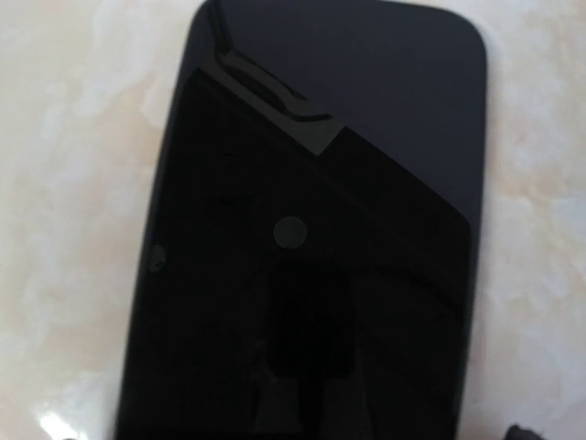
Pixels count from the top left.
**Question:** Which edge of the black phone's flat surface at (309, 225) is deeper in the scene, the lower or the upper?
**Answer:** The upper edge

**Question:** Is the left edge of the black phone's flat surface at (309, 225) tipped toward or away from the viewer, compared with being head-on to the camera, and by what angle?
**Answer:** 1° away from the viewer

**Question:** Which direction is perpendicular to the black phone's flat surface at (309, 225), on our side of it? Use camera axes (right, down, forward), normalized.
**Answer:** x=-0.05, y=-0.18, z=-0.98

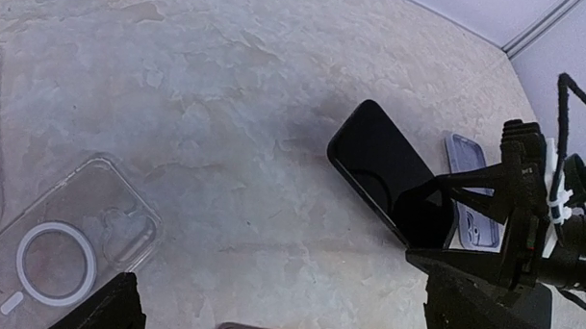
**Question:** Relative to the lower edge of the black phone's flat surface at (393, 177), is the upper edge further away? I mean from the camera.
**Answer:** Yep

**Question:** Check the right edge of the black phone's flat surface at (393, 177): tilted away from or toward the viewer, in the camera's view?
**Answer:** Away from the viewer

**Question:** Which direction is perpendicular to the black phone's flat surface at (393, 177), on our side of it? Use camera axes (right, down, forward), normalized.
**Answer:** x=0.49, y=-0.22, z=-0.84

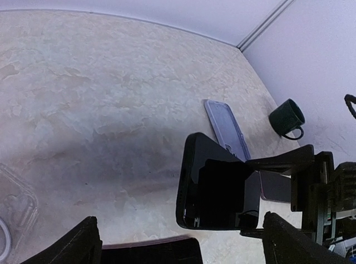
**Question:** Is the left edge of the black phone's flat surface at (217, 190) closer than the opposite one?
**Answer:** Yep

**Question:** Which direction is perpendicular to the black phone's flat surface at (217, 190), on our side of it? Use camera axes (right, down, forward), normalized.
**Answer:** x=0.74, y=-0.15, z=-0.65

